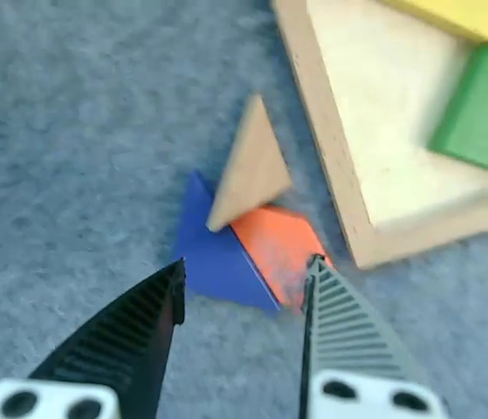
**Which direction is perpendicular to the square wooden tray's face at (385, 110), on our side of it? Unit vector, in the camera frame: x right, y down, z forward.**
[0.02, 0.29, -0.96]

